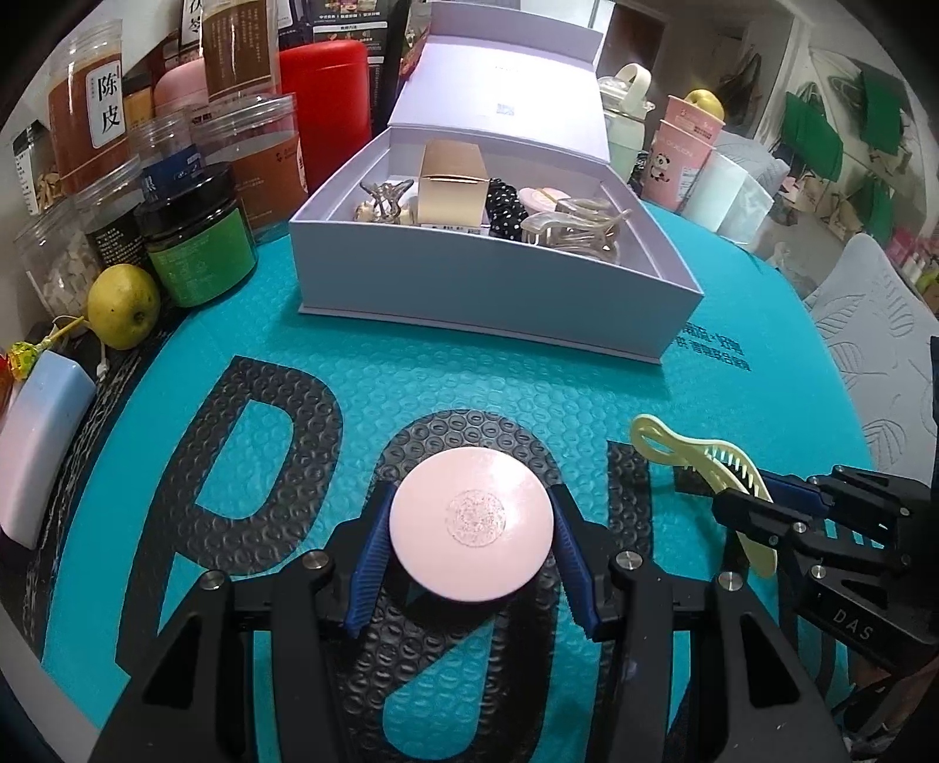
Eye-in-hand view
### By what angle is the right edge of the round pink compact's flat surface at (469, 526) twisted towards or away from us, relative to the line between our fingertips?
Away from us by 2°.

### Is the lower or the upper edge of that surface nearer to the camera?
The lower edge.

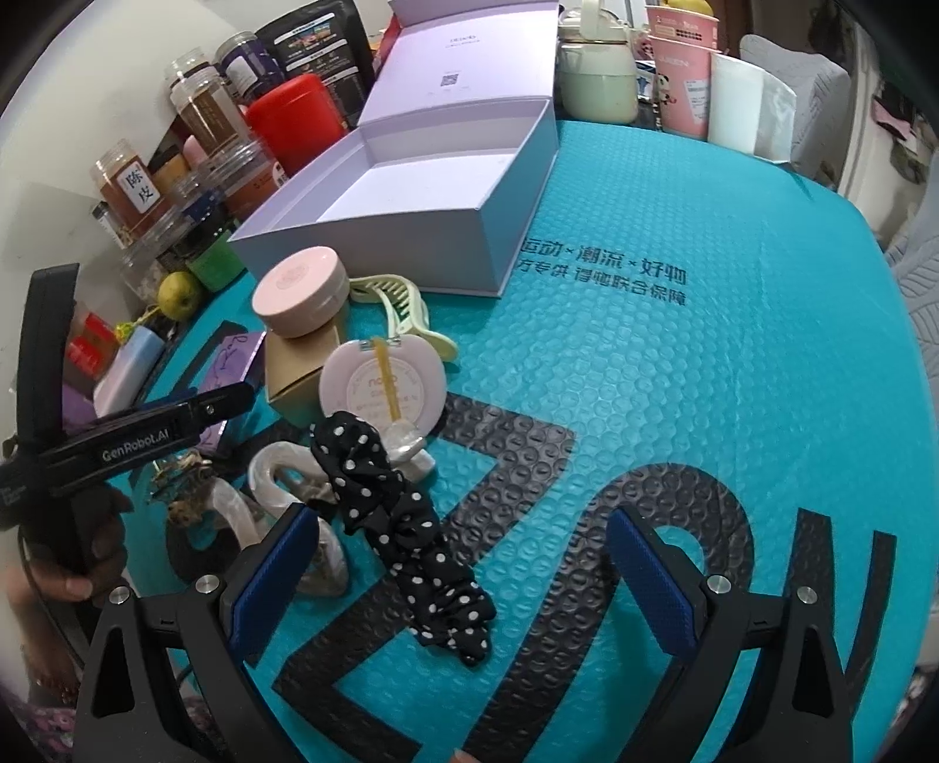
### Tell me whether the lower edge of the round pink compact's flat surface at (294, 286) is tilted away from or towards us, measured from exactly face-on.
Towards us.

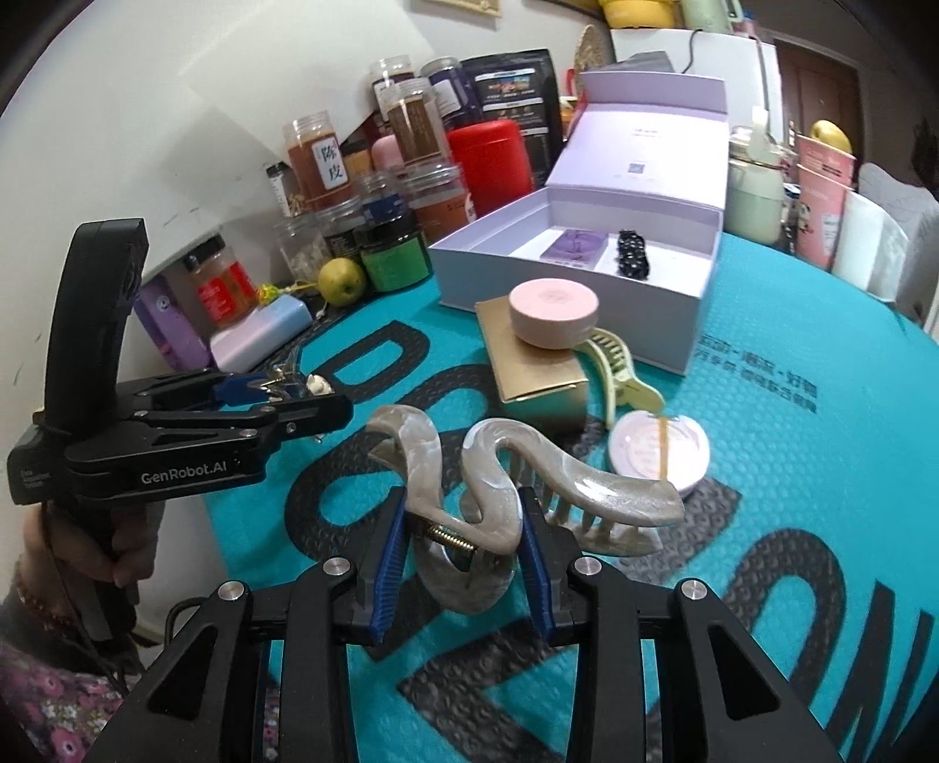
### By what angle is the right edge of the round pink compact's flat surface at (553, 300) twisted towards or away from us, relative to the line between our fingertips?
Towards us by 8°.

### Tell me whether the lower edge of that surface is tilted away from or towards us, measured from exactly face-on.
Towards us.

